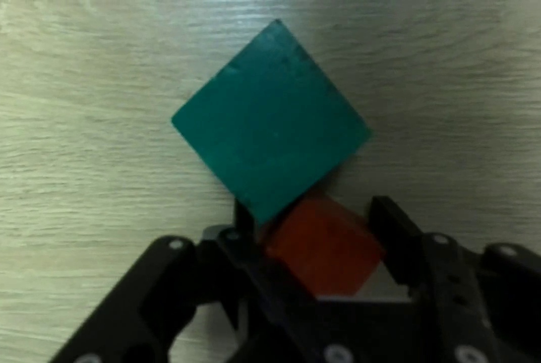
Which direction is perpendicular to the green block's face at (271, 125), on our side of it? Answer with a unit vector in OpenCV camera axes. [-0.01, 0.16, -0.99]
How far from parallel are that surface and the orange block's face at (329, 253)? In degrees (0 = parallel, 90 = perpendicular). 10 degrees
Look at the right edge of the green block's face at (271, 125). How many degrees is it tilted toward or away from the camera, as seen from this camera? 0 degrees
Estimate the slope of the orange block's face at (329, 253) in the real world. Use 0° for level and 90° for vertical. 11 degrees
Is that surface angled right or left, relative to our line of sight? right
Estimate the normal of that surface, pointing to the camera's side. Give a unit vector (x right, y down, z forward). [0.07, 0.01, -1.00]
